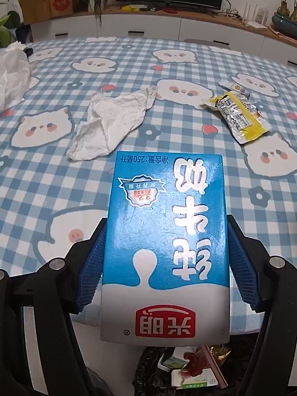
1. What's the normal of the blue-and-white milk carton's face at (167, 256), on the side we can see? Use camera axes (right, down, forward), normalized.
(-0.07, -0.36, -0.93)
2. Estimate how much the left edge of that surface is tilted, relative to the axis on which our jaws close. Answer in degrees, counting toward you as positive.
0
